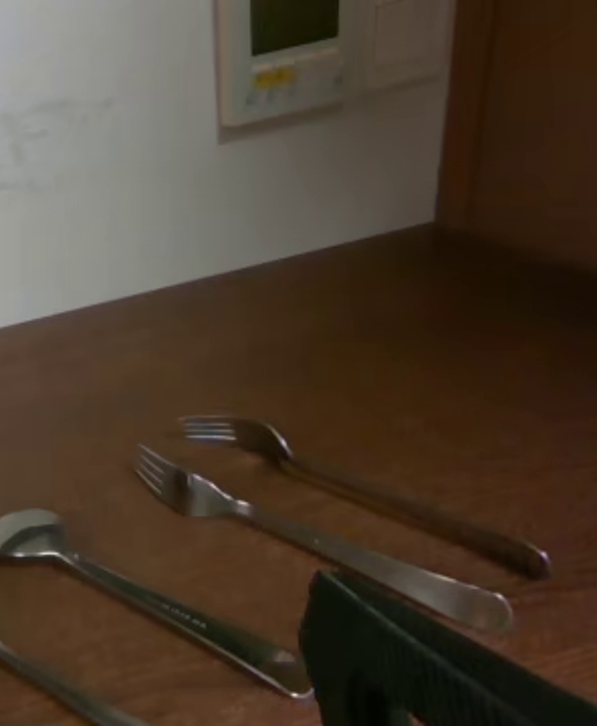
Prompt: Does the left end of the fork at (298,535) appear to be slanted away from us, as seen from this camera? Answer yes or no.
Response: Yes.

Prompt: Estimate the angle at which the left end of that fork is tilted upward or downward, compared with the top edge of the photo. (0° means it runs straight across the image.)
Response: 21° upward.

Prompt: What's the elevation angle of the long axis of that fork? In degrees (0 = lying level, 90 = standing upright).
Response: 0°.

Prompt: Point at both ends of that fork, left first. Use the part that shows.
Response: (132,470) and (512,619)

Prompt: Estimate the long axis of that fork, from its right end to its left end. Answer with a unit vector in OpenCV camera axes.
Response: (-0.91, -0.21, 0.35)

